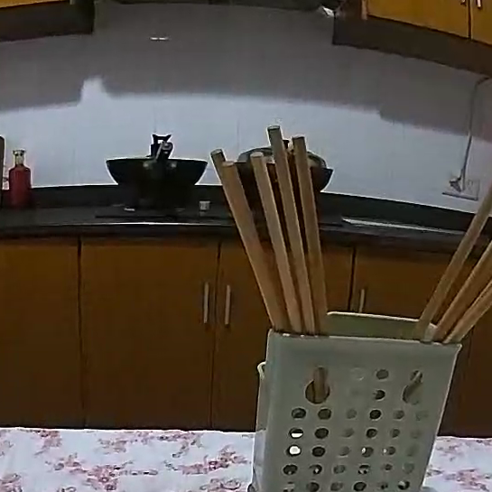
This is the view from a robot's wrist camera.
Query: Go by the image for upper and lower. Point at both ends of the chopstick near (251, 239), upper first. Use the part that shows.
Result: (218, 149) and (281, 329)
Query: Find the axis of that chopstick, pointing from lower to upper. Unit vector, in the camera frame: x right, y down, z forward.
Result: x=-0.30, y=-0.85, z=-0.43
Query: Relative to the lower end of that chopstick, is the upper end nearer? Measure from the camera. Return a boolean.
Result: true
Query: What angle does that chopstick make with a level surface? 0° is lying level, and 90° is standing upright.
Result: 61°
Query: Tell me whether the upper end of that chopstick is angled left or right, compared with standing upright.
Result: left
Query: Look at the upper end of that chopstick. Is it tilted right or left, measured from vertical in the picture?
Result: left
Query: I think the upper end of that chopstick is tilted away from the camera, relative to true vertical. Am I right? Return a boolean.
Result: false
